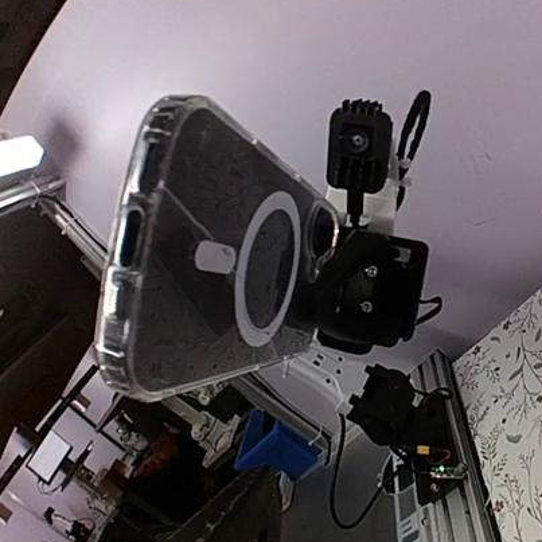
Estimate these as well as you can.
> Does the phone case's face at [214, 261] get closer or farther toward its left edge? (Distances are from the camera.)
closer
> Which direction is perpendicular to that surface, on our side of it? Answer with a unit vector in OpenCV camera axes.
[0.91, 0.16, -0.39]
